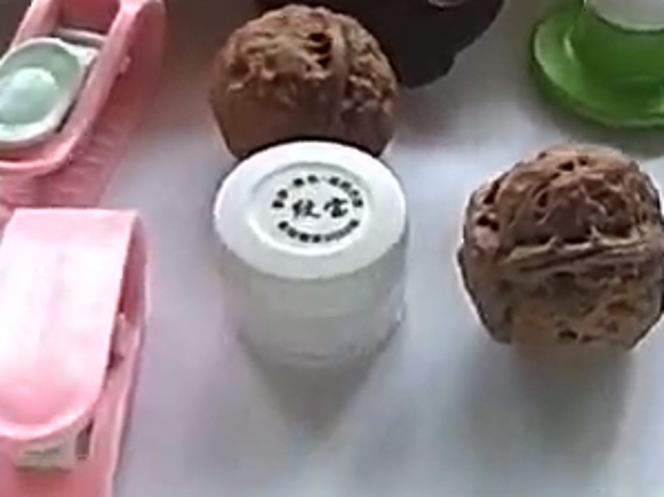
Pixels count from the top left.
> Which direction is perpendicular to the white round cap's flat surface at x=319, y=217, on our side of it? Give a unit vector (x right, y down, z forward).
x=-0.02, y=-0.66, z=-0.75
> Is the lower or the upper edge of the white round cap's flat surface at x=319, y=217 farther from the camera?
Upper
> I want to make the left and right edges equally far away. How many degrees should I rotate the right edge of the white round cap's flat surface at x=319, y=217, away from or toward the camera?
Turn it 2 degrees away from the camera
